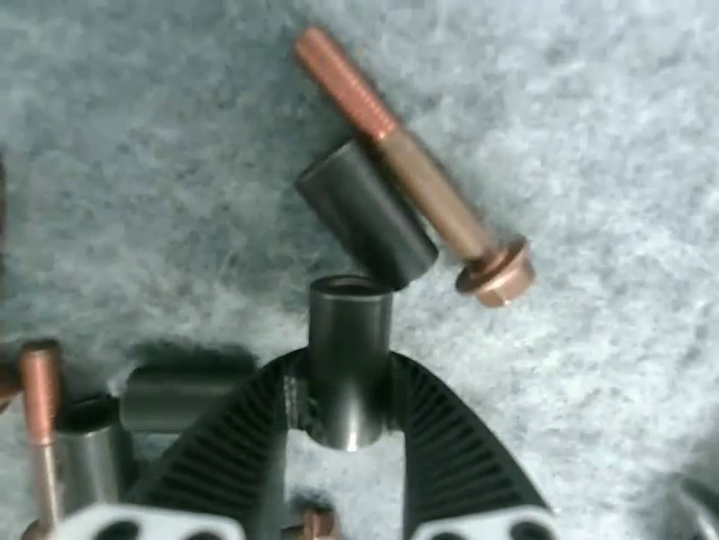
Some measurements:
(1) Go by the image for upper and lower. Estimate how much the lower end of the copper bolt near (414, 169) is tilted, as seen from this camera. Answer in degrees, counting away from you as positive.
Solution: 8
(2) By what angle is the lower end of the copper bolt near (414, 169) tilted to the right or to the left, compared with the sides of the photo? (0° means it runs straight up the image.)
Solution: to the right by 38 deg
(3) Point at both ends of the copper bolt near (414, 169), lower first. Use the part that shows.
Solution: (516, 297) and (305, 31)
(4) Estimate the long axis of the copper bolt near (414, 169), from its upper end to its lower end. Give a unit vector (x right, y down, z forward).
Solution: (0.64, 0.74, 0.20)
